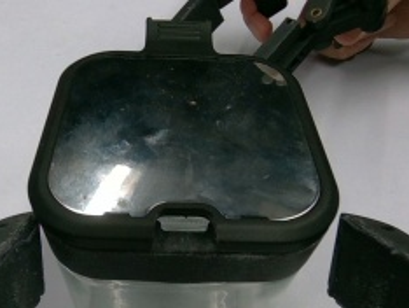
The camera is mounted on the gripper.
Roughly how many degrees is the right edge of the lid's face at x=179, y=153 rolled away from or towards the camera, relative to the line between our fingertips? 0°
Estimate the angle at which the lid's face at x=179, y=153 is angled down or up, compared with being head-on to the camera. 43° up
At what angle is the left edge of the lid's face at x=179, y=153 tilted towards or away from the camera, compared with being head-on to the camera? 4° towards
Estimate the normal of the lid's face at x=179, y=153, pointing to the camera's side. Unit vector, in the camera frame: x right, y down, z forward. [0.10, -0.68, -0.73]
